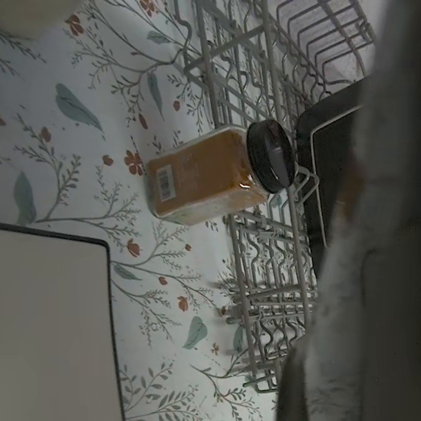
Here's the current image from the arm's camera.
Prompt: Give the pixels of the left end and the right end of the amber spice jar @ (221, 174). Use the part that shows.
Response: (147, 200) and (292, 149)

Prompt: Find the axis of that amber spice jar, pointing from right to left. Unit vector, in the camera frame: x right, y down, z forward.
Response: x=-0.82, y=0.28, z=0.49

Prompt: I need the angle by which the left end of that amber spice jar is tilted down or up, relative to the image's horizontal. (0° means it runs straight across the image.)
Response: Down by 19°.

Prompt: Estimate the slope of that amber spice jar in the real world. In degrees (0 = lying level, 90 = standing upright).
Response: 84°.

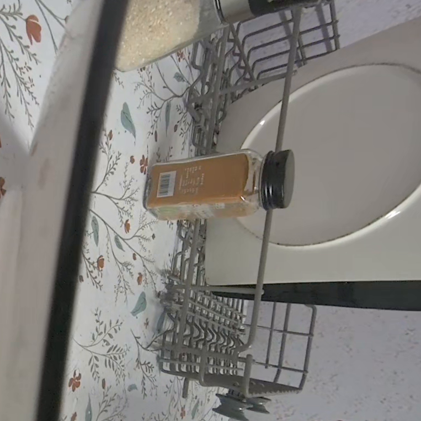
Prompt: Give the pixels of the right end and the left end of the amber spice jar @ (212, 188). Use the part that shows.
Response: (293, 179) and (145, 196)

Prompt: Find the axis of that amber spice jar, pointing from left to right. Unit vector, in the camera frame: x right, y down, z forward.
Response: x=0.97, y=-0.02, z=-0.24

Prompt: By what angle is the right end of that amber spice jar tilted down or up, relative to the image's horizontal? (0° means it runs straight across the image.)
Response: Up by 7°.

